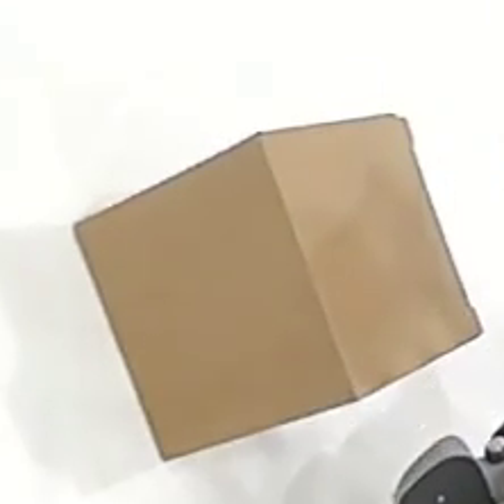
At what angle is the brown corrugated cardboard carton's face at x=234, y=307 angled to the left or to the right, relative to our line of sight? To the left by 36 degrees.
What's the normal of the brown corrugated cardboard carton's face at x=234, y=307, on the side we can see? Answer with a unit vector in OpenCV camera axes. (-0.56, 0.15, -0.81)
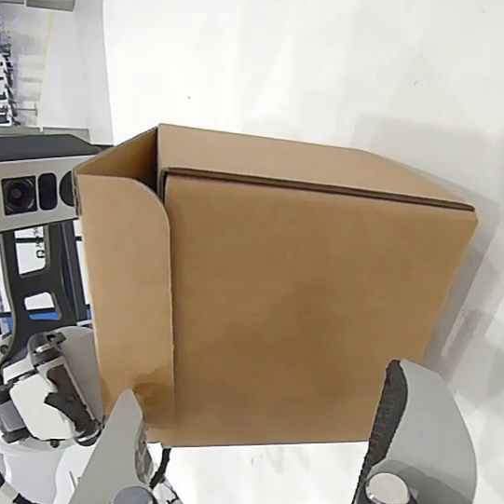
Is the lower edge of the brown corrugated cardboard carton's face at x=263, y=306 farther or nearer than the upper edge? Farther.
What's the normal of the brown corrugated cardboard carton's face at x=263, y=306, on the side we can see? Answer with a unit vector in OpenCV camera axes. (0.17, 0.33, -0.93)
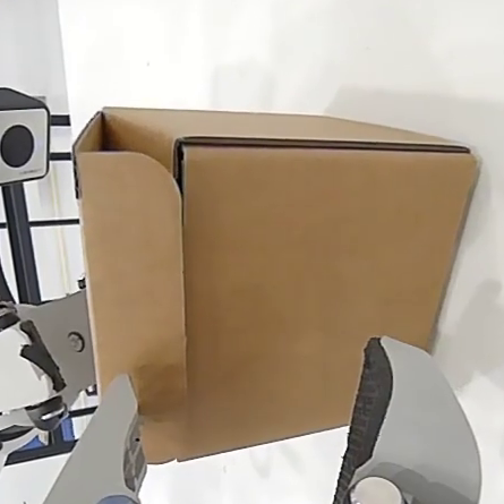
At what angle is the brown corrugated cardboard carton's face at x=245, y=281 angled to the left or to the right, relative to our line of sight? To the right by 20 degrees.
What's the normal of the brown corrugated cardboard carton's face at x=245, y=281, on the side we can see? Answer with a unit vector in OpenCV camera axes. (0.33, 0.33, -0.89)
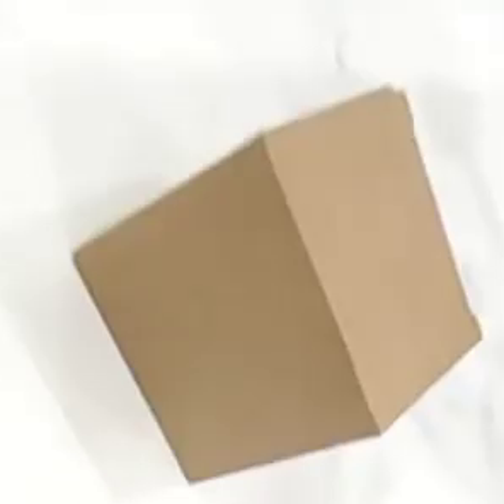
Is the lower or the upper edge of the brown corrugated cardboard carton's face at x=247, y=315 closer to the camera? The upper edge.
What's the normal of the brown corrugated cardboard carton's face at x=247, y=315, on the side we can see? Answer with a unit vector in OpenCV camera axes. (-0.48, 0.25, -0.84)
